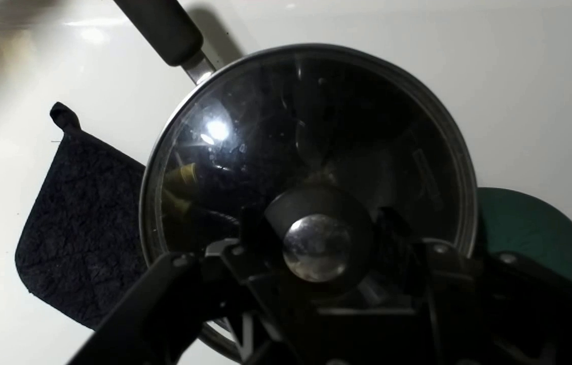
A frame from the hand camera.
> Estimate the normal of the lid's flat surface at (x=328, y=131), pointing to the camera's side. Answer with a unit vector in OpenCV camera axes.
[0.12, 0.11, -0.99]
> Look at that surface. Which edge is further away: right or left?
right
